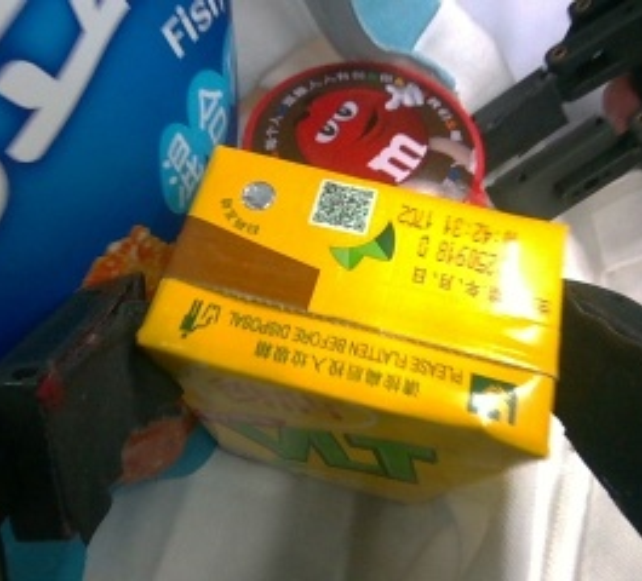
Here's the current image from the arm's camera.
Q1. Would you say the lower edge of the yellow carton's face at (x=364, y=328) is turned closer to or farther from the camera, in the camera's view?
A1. Closer.

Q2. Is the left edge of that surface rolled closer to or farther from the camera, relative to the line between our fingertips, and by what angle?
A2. Farther by 1°.

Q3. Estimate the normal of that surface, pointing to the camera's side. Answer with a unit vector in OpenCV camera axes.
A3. x=0.03, y=-0.39, z=-0.92

